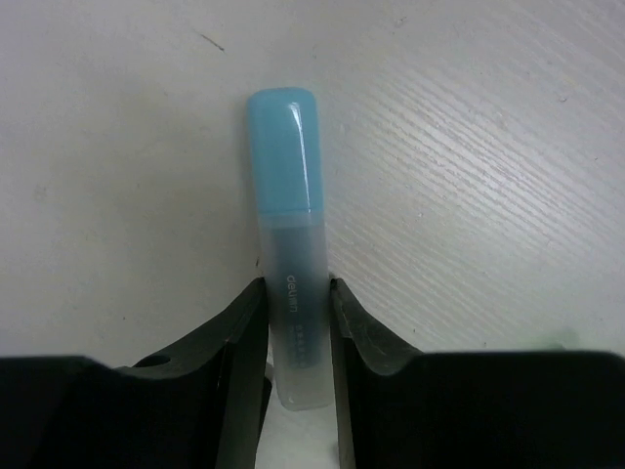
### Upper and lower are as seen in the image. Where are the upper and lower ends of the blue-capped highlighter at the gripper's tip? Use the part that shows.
[280, 88] and [306, 408]

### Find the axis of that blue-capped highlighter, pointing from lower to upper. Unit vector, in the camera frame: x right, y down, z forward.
[-0.07, -0.98, -0.18]

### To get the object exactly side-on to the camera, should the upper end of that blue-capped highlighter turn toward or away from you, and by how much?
Turn it away from me by 14°

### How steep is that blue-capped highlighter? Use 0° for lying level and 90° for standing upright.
0°

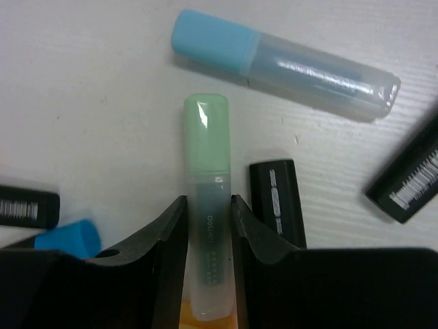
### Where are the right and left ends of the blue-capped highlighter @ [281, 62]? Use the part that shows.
[393, 103] and [174, 25]

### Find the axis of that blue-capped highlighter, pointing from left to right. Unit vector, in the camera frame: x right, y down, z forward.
[0.94, 0.34, -0.02]

